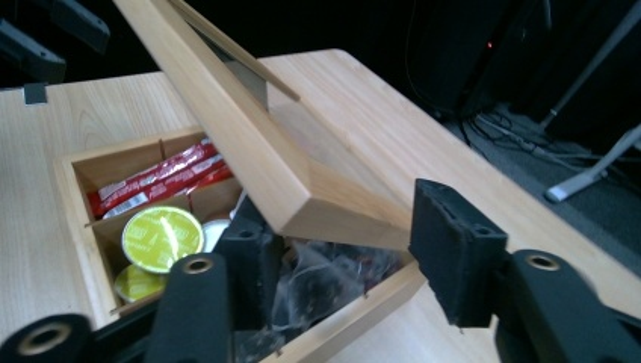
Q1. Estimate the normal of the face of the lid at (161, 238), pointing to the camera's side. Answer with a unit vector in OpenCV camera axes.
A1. x=0.42, y=-0.60, z=-0.68

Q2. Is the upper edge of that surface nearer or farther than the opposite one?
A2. farther

